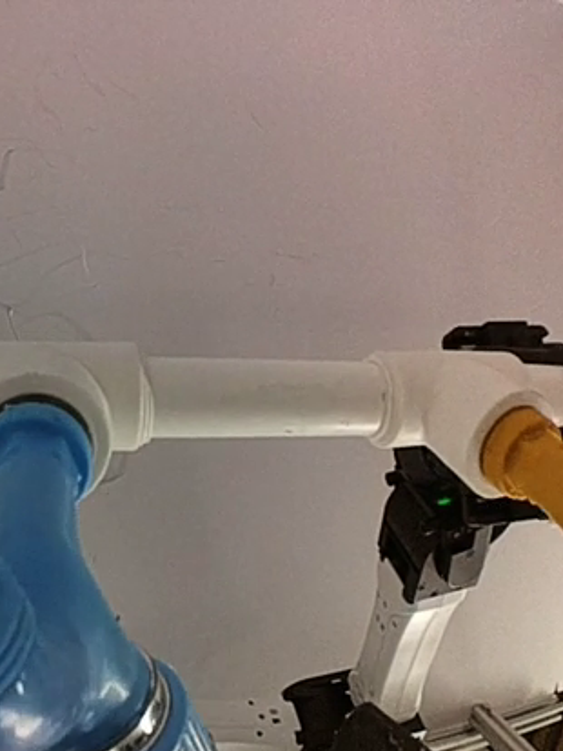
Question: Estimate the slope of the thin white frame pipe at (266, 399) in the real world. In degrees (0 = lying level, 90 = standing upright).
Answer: 84°

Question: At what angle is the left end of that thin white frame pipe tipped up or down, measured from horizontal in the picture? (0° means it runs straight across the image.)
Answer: down by 1°

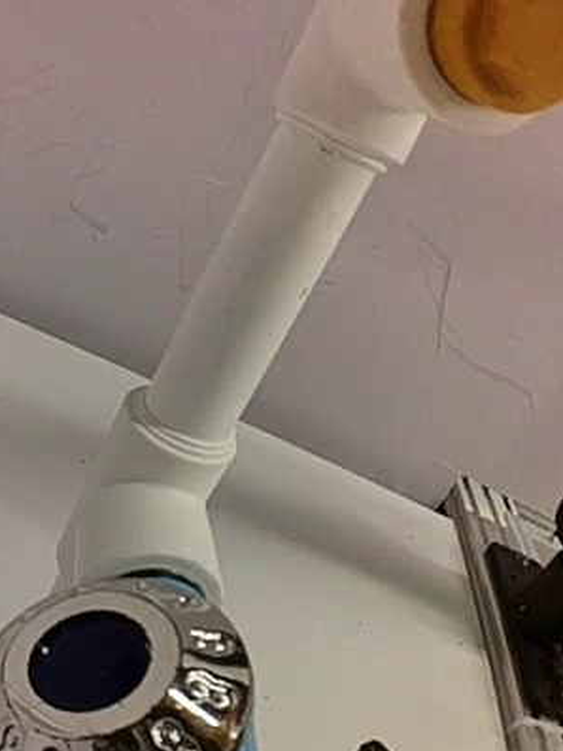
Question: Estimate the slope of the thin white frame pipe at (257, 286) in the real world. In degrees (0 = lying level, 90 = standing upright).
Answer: 87°

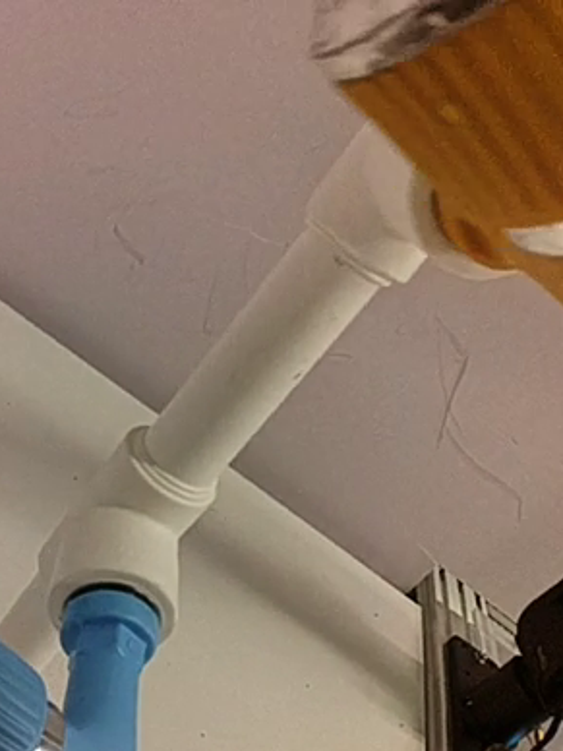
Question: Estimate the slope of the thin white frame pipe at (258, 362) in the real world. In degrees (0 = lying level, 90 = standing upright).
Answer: 88°

